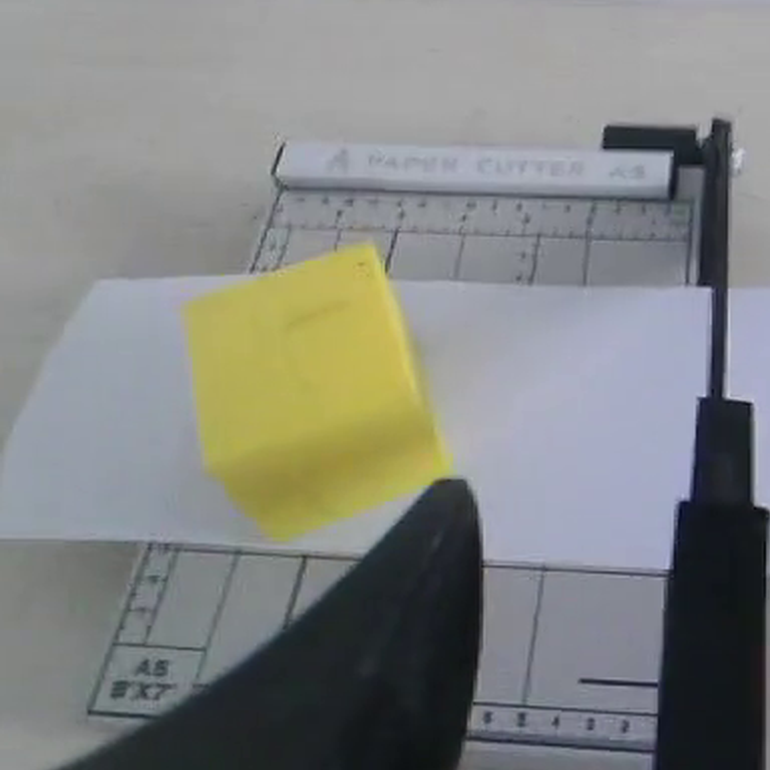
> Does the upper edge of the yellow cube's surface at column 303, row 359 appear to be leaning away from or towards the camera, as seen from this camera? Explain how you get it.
Normal (right, down, forward): (-0.25, -0.47, -0.85)
Result: away
